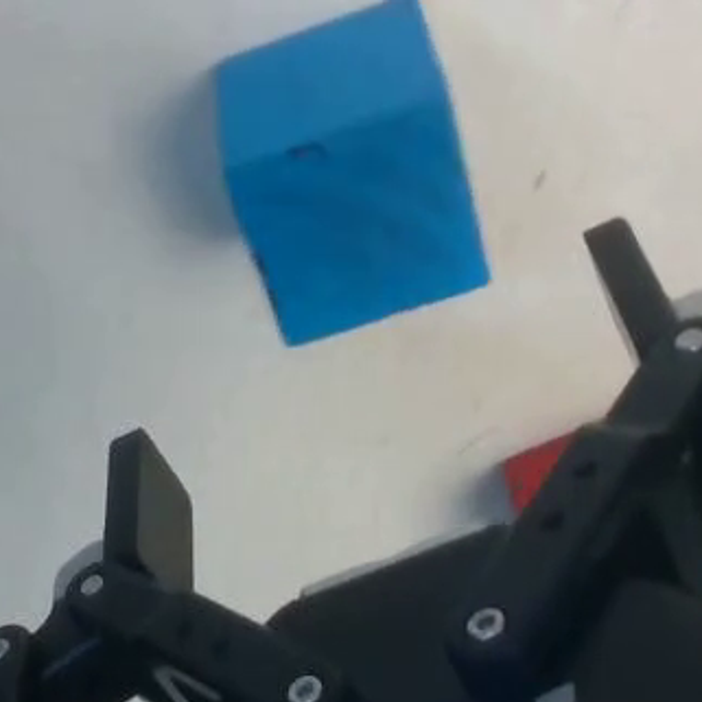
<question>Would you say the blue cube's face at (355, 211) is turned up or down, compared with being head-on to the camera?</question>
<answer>Down</answer>
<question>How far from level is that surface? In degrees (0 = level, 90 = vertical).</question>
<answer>2 degrees</answer>
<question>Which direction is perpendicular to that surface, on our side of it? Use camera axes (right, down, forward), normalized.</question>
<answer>[0.08, 0.58, -0.81]</answer>
